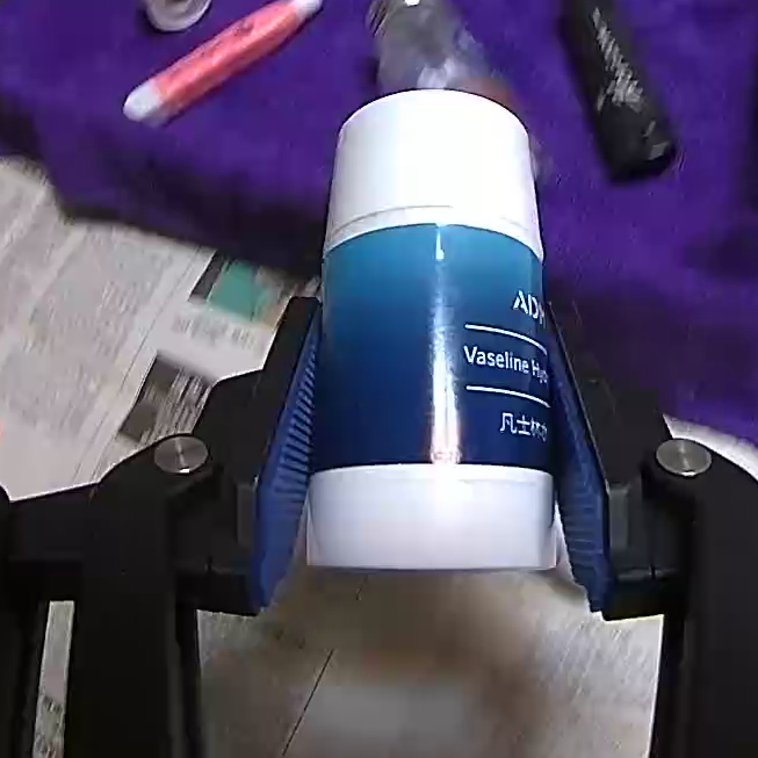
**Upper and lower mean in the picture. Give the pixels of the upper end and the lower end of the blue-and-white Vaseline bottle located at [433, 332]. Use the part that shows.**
[428, 89] and [438, 572]

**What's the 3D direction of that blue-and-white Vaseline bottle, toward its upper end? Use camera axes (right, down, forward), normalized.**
[0.01, -0.97, 0.23]

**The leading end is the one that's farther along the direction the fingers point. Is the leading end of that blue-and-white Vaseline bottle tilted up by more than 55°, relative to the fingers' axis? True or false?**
False.

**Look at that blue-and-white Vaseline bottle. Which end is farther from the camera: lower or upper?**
Upper.

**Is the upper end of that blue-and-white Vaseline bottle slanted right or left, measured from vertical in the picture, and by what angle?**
1° left.

